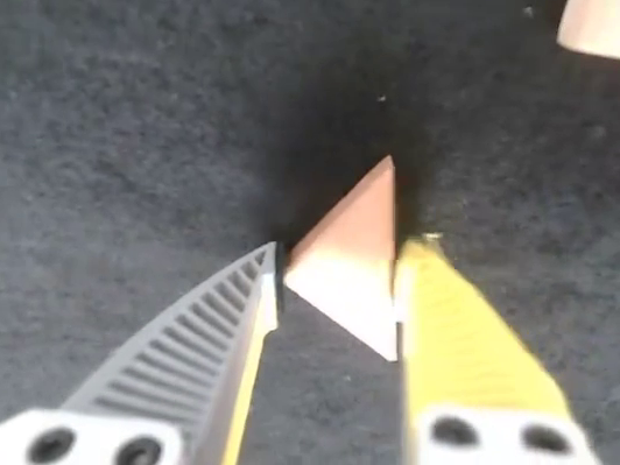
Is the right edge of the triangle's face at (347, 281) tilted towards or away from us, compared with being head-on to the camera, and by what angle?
Towards by 3 deg
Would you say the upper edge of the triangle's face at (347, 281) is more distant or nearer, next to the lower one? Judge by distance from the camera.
Nearer
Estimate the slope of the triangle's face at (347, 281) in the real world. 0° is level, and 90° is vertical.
15 deg
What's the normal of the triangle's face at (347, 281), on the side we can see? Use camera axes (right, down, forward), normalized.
x=-0.11, y=0.29, z=-0.95
